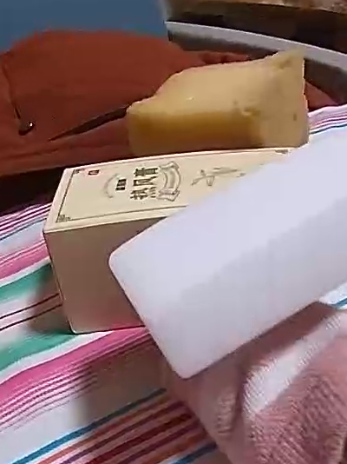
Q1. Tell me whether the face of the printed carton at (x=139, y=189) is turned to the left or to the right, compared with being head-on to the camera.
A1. Left

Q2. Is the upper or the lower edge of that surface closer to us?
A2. Lower

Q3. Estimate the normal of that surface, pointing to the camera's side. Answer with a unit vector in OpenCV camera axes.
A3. x=-0.11, y=-0.83, z=-0.55

